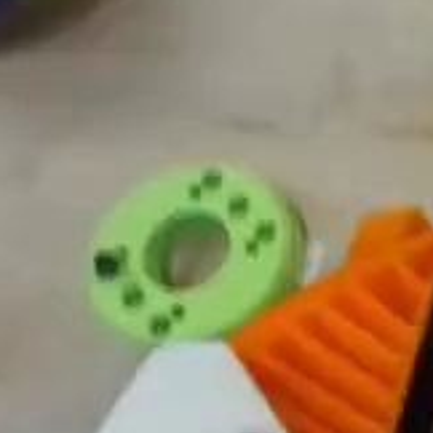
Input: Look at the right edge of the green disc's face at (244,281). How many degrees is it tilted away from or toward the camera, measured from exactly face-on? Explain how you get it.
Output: Normal (right, down, forward): x=-0.39, y=-0.37, z=-0.84
Result: toward by 23°
